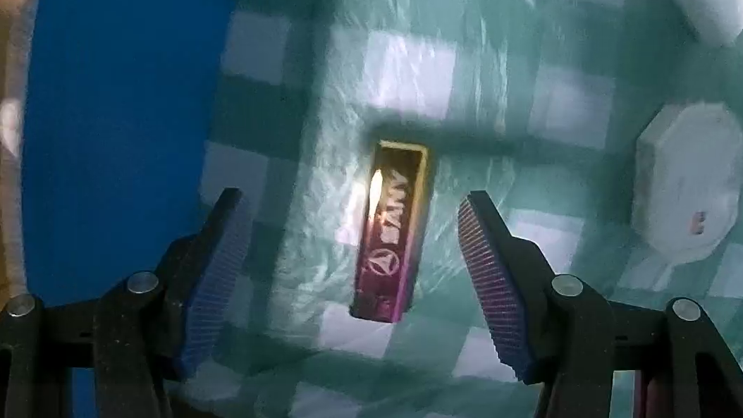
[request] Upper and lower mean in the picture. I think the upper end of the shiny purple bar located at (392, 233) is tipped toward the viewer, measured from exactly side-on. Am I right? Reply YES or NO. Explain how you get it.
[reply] Ends: upper (408, 143); lower (375, 322)
Axis, lower to upper (right, down, forward): x=0.15, y=-0.94, z=-0.30
Result: YES
